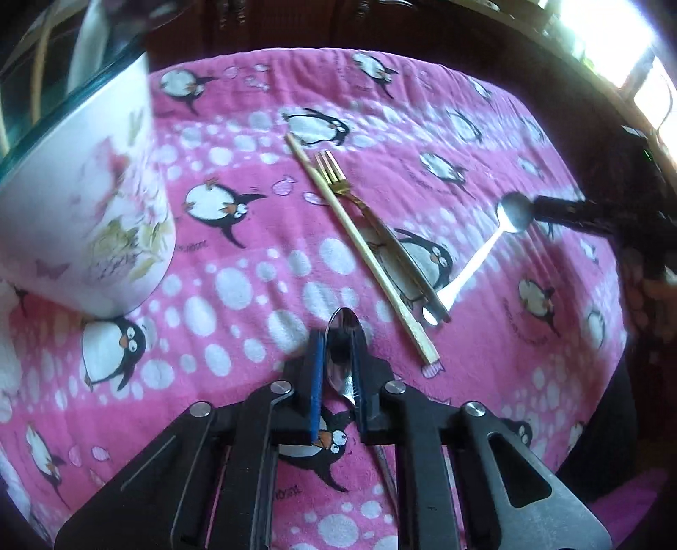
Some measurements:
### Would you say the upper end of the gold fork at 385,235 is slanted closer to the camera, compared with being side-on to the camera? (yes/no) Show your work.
Ends: upper 315,156; lower 450,320
Axis, lower to upper (right, down, forward): [-0.55, -0.78, 0.29]
Result: no

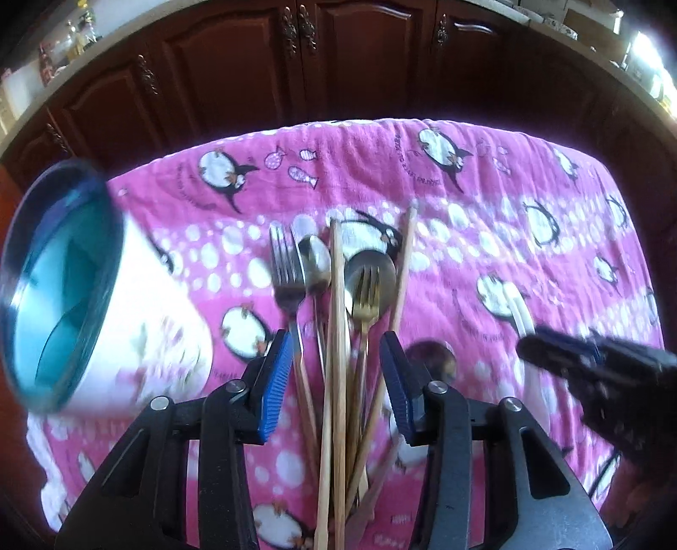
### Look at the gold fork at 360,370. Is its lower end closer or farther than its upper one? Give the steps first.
Ends: lower 347,473; upper 369,265
Axis, upper to lower (right, down, forward): [-0.12, 0.86, -0.49]
Result: closer

